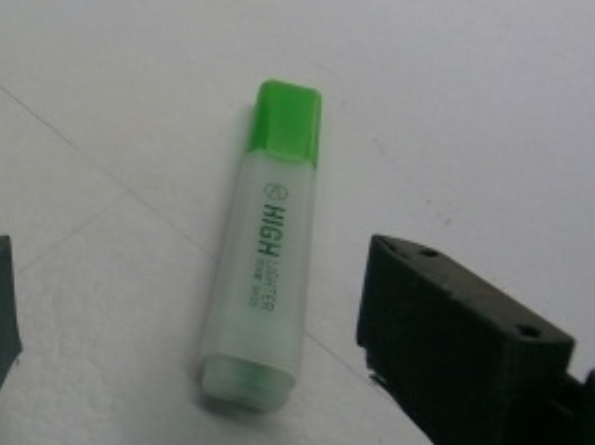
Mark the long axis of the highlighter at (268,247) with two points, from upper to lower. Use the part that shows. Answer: (293,83) and (242,408)
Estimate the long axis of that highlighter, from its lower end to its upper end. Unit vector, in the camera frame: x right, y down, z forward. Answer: [0.08, -0.76, 0.65]
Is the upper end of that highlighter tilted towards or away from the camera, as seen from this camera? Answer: away
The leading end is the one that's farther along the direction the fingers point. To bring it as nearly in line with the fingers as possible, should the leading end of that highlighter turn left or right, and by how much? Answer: turn it 19° left
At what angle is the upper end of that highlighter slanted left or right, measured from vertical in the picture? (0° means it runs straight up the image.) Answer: 9° right
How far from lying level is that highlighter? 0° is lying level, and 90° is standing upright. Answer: 0°
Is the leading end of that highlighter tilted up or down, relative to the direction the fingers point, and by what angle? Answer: 36° up
